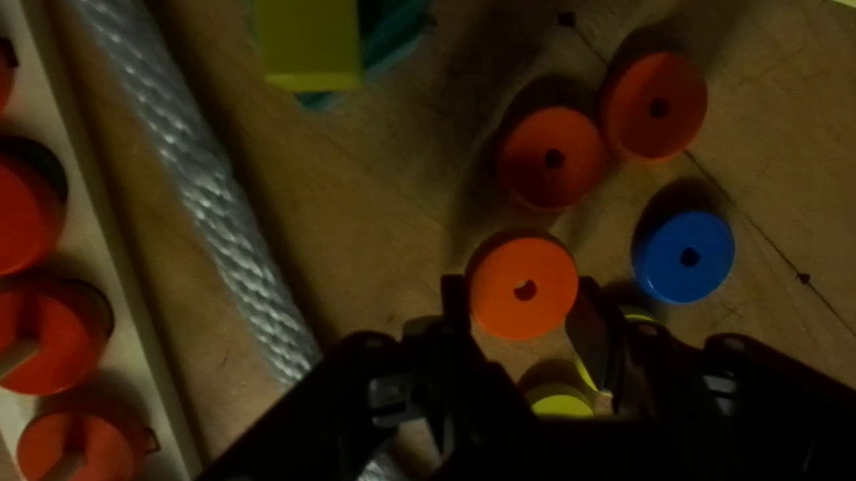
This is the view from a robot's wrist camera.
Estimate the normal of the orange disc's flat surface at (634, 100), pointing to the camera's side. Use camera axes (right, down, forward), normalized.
x=0.05, y=0.24, z=-0.97

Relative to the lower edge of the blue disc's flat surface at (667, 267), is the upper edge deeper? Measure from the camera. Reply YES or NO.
NO

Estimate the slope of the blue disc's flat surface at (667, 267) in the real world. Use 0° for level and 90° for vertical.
2 deg.

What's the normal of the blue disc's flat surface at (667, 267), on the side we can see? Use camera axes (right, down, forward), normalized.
x=0.06, y=0.21, z=-0.97

